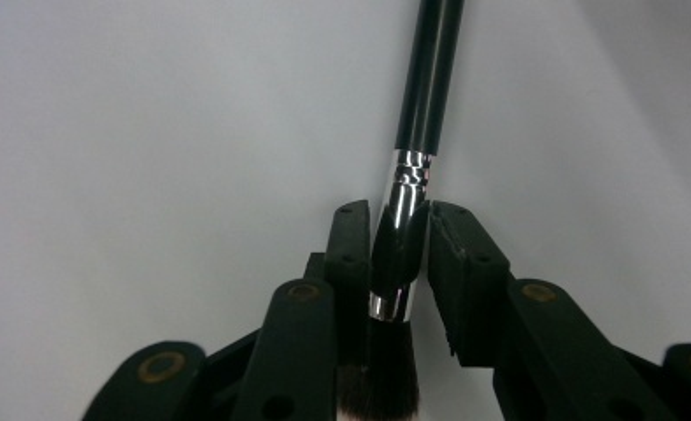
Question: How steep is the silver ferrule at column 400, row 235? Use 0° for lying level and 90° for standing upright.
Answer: 2°

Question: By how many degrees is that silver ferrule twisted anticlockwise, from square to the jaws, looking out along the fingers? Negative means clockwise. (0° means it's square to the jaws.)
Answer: -8

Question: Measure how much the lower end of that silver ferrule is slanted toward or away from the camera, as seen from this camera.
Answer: away by 5°

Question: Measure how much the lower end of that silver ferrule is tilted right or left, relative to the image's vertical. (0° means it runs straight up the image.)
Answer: left by 9°

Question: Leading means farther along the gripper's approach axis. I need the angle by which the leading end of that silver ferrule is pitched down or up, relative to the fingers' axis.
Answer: up by 74°

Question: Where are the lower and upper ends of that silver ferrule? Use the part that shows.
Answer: column 387, row 321 and column 413, row 151

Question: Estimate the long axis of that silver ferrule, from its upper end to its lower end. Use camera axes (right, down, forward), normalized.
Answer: [-0.15, 0.99, 0.04]

